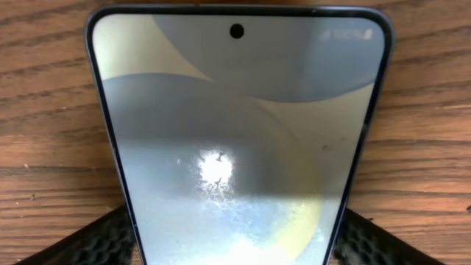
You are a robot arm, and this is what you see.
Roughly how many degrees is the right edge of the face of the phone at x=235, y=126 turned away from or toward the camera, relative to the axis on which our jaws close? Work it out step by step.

Normal (right, down, forward): [-0.03, 0.44, -0.90]
Line between the fingertips: [1.00, 0.01, 0.00]
Result: 1° toward.

